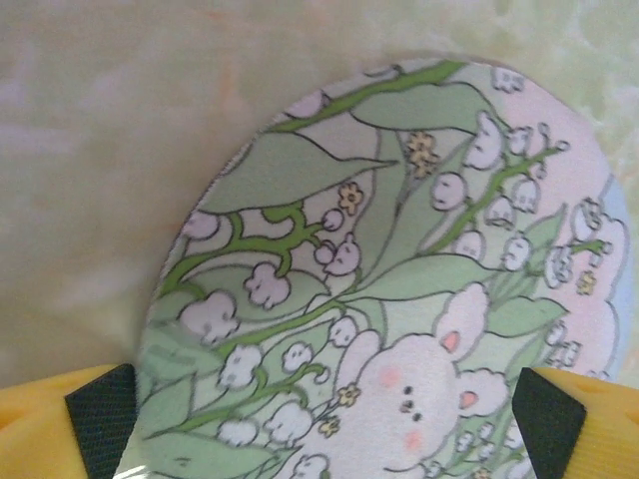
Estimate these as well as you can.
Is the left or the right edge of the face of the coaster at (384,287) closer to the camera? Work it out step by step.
Normal (right, down, forward): [0.35, 0.19, -0.92]
Result: left
